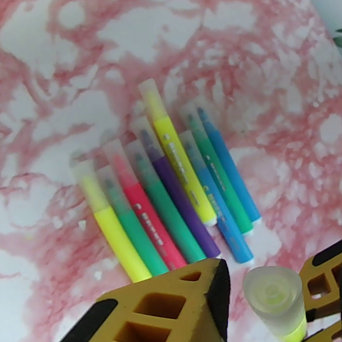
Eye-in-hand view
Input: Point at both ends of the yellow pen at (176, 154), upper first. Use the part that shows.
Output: (143, 81) and (213, 225)
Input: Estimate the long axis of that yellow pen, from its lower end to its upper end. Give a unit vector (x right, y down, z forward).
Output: (-0.44, -0.90, 0.02)
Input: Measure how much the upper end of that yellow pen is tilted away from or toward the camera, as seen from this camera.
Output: Away by 3°
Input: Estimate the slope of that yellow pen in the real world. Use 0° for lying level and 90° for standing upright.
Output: 3°
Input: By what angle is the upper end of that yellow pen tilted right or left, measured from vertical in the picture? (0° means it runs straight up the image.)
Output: Left by 26°
